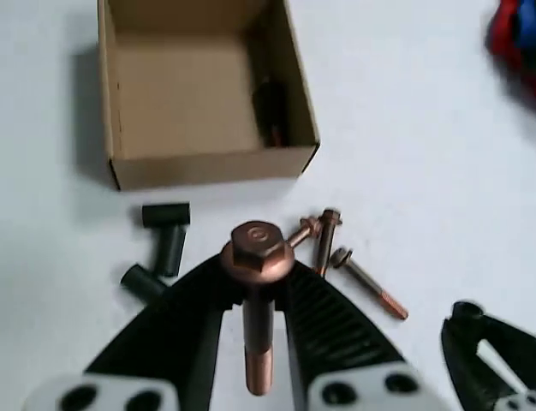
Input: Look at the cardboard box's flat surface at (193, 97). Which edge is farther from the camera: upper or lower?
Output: Upper.
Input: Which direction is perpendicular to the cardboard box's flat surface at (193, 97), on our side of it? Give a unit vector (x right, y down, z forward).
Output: (0.18, -0.36, -0.92)
